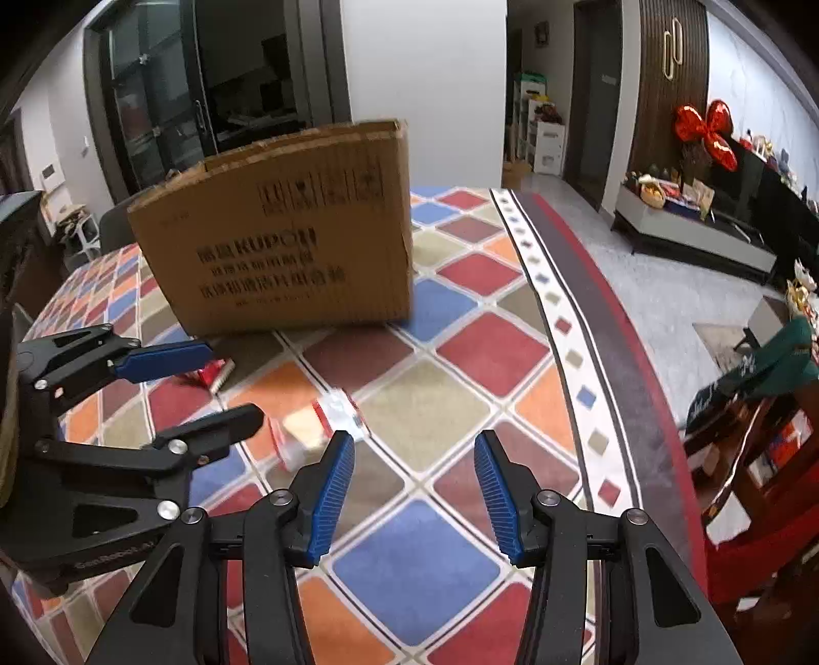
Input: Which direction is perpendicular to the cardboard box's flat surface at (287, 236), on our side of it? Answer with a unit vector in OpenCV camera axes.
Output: x=0.01, y=0.70, z=-0.72
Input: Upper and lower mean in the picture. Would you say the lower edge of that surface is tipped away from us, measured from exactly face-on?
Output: Yes.
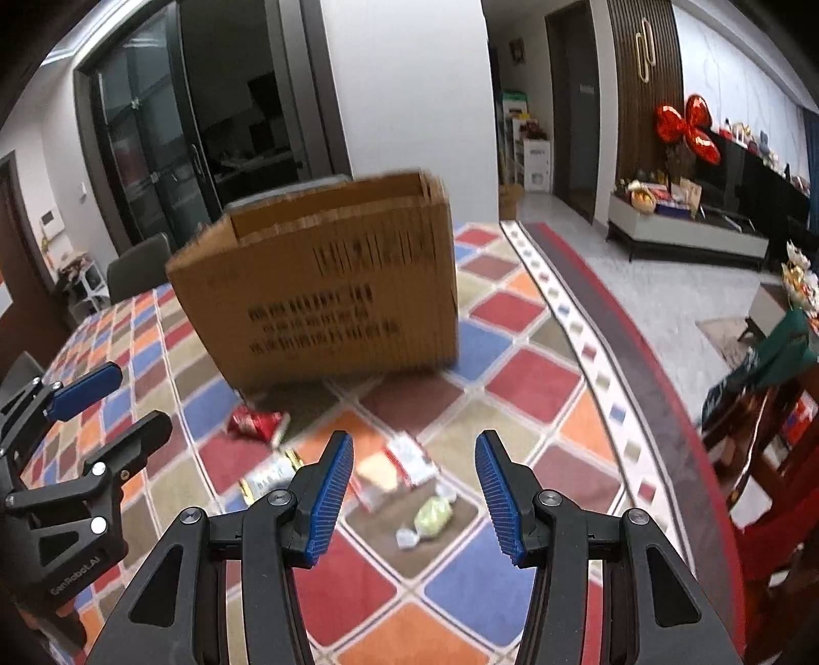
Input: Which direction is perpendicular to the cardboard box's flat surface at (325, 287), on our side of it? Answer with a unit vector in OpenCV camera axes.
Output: x=0.06, y=0.62, z=-0.78
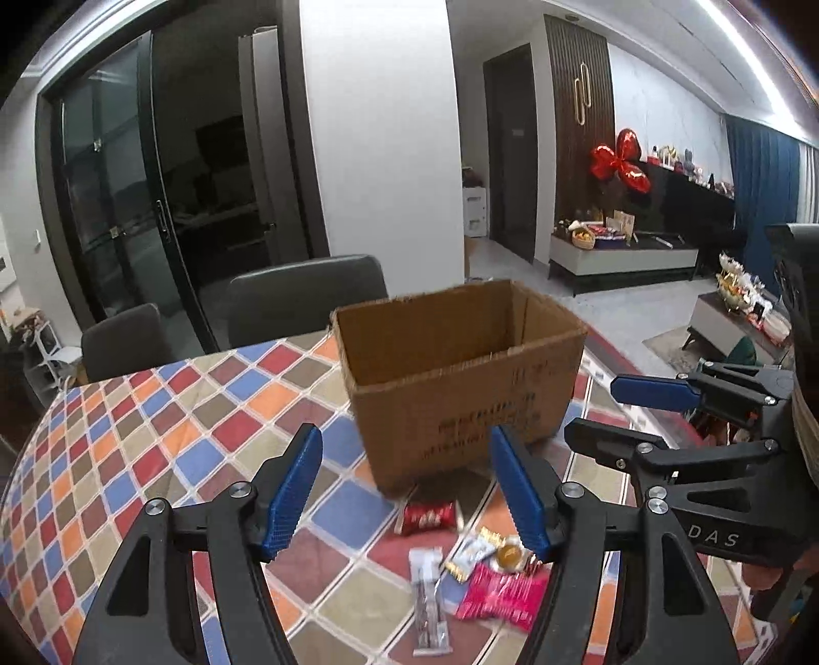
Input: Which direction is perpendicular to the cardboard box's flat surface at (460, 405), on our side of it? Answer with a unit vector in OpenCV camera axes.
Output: x=0.28, y=0.48, z=-0.83
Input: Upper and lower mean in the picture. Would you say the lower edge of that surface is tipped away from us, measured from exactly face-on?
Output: Yes.
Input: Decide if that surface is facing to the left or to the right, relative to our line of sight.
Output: Right.
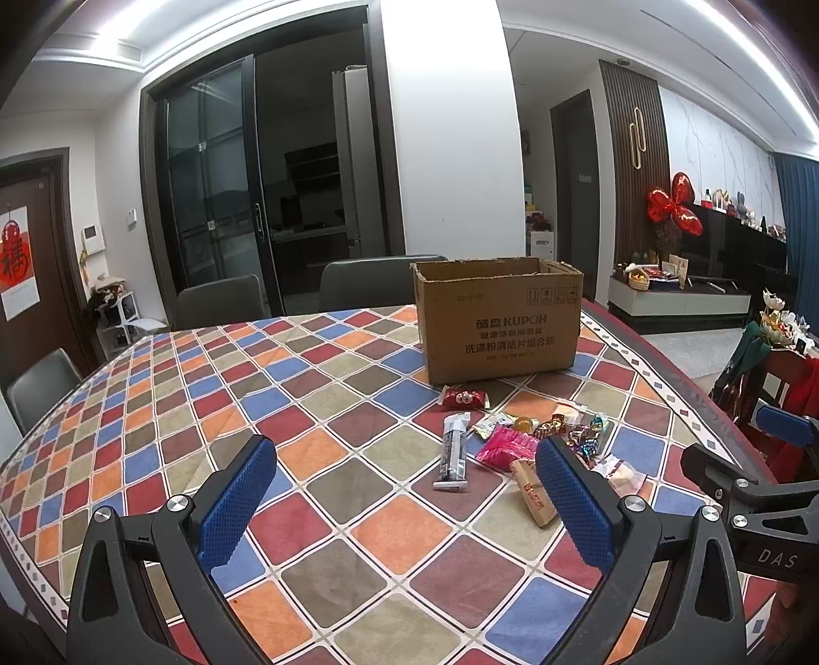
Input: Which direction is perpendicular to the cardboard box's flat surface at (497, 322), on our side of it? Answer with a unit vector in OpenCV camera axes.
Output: x=0.05, y=0.38, z=-0.92
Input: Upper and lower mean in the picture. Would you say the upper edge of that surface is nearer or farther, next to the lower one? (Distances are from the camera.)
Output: Nearer.
